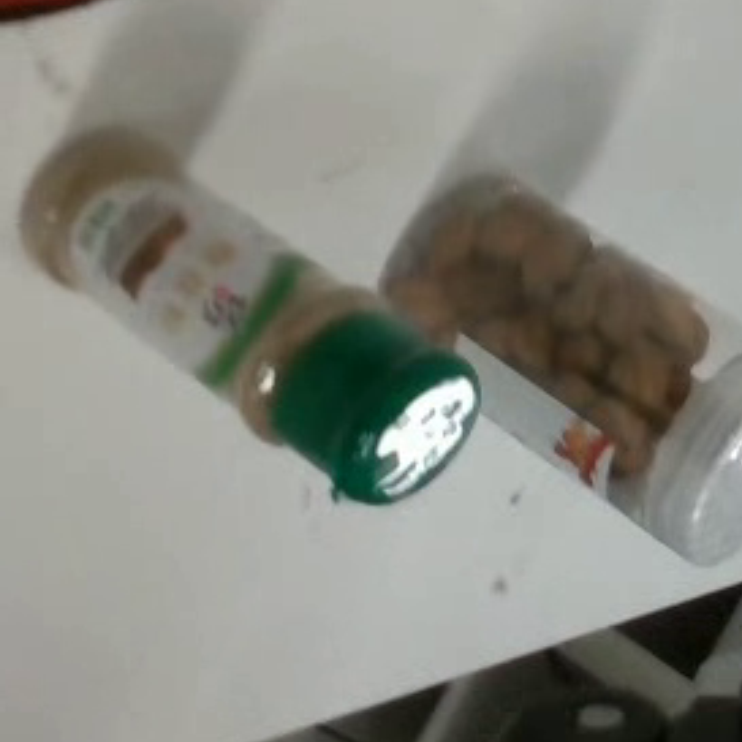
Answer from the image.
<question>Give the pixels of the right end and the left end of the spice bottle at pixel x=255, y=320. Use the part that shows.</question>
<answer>x=446, y=464 and x=47, y=161</answer>
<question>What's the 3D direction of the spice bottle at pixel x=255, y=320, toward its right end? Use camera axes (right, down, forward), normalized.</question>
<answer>(0.67, 0.53, -0.53)</answer>
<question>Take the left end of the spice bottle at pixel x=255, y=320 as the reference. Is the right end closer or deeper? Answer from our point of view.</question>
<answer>Closer</answer>
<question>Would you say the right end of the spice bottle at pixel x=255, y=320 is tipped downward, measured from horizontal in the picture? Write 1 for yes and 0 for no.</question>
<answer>1</answer>
